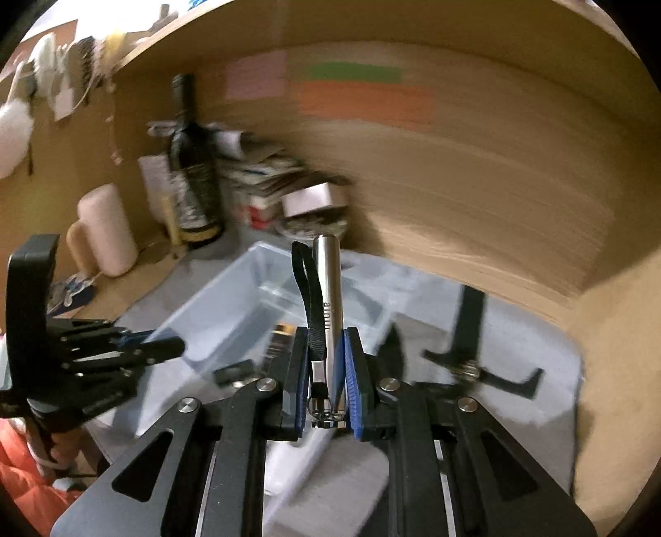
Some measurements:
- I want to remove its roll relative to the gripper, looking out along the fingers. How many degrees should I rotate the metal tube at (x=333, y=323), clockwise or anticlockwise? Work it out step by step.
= Ends: upper (x=326, y=234); lower (x=339, y=412)
Axis, lower to upper (right, down, forward): x=-0.07, y=-0.93, z=0.37
Fingers: x=-0.02, y=-0.24, z=0.97
Result: turn it clockwise by 5 deg
